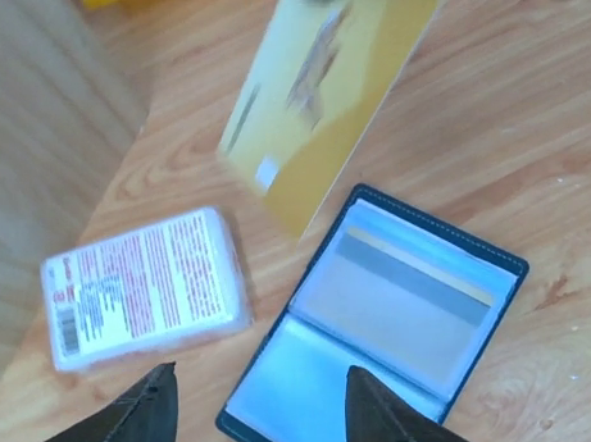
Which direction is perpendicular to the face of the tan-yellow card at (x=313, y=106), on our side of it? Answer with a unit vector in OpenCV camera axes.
x=-0.68, y=0.05, z=-0.73
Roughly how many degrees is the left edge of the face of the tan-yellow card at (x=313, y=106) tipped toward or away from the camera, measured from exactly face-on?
Away by 41 degrees
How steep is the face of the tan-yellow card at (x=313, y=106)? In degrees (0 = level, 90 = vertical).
40 degrees
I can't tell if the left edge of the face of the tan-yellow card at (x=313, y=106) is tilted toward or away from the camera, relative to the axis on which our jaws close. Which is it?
Away
